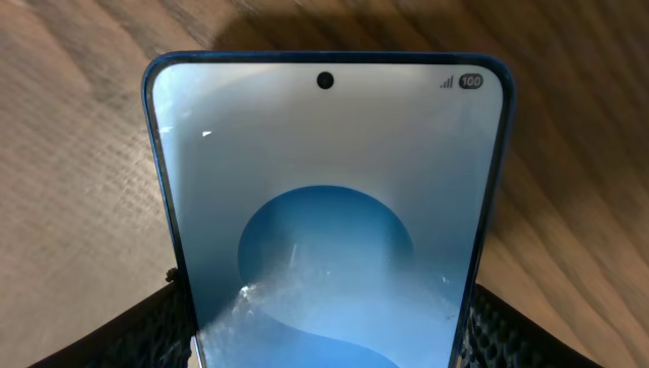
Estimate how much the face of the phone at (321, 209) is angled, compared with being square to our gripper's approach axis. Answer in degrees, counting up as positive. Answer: 4
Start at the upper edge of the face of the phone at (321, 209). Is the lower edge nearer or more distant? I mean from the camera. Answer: more distant
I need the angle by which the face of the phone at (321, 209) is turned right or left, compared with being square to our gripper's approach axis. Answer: left by 1°
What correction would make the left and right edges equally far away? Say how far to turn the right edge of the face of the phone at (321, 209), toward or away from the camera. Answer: turn it away from the camera by 2°
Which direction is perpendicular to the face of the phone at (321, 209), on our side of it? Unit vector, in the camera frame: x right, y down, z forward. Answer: x=-0.03, y=0.38, z=-0.92
